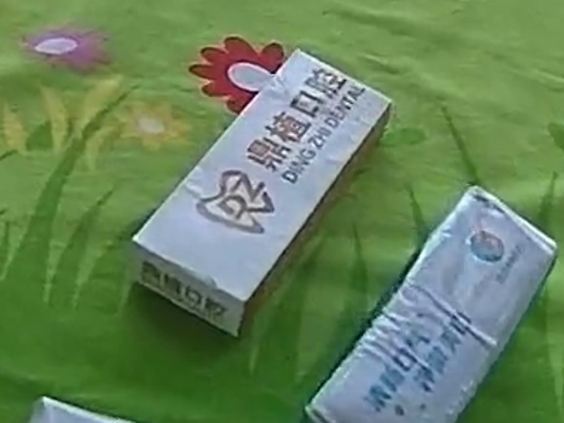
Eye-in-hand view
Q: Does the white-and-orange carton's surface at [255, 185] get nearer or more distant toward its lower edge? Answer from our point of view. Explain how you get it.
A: Normal (right, down, forward): [0.12, -0.62, -0.78]
Result: nearer
